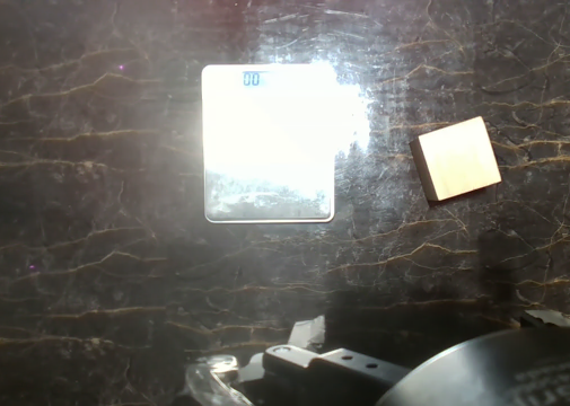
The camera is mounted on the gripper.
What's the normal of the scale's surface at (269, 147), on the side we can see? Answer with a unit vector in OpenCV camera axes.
x=-0.06, y=-0.04, z=-1.00
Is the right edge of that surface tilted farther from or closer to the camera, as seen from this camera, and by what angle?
5° closer
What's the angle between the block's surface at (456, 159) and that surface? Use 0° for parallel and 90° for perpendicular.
6°
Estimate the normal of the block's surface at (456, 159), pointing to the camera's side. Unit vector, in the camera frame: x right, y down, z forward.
x=-0.15, y=0.00, z=-0.99
